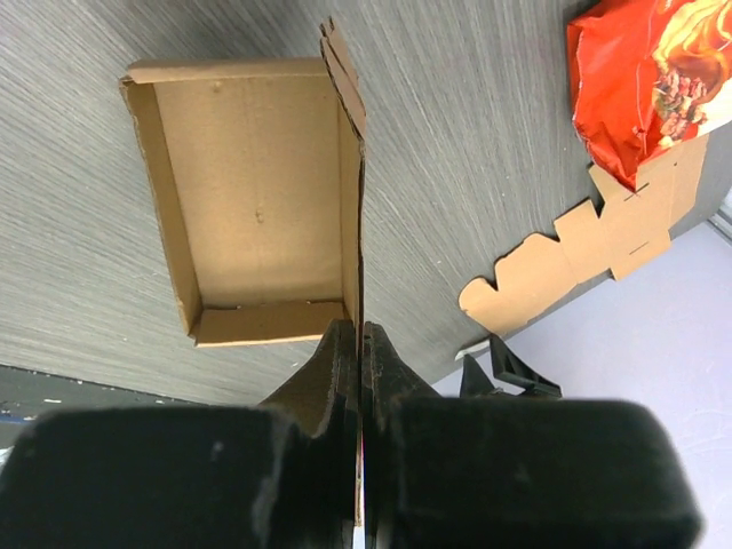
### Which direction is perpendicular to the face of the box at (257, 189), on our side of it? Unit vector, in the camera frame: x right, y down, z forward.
x=0.11, y=0.57, z=-0.82

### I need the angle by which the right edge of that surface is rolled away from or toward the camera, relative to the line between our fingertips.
Away by 6°

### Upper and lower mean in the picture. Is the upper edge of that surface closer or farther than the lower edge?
Closer

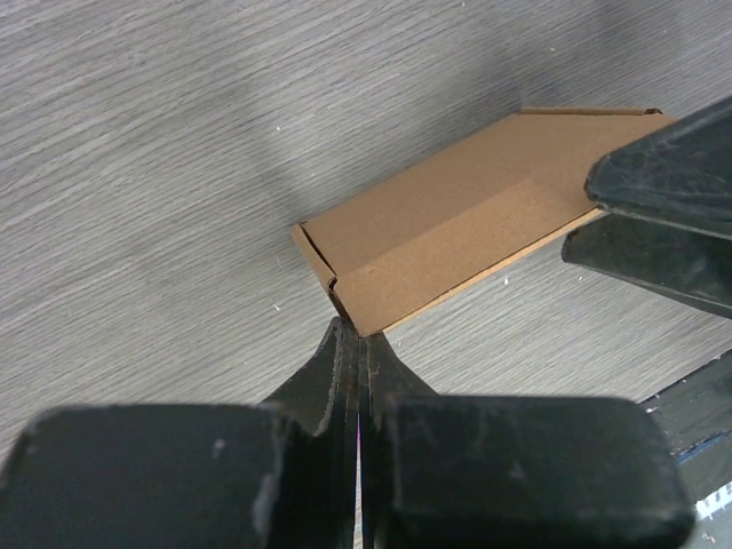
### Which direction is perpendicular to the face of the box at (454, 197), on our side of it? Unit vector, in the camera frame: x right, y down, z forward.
x=-0.39, y=-0.82, z=-0.42

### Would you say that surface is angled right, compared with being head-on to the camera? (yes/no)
No

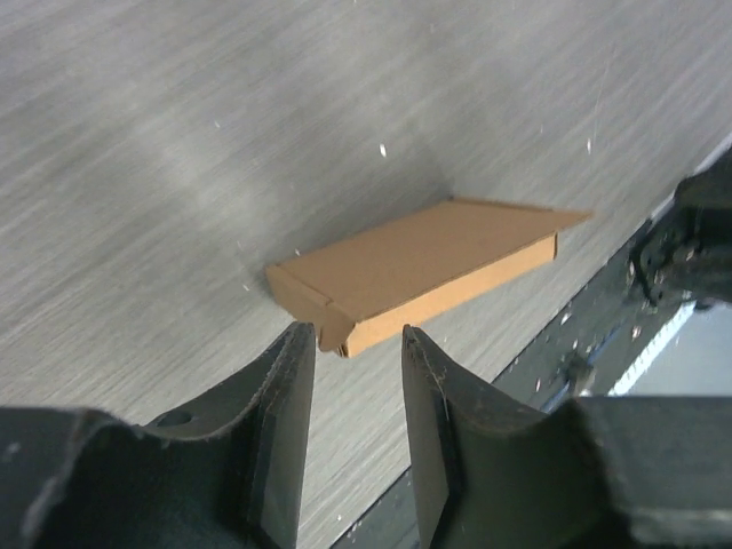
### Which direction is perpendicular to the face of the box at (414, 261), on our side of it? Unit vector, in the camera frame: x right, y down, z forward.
x=-0.20, y=-0.91, z=-0.36

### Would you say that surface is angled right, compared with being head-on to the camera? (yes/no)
No

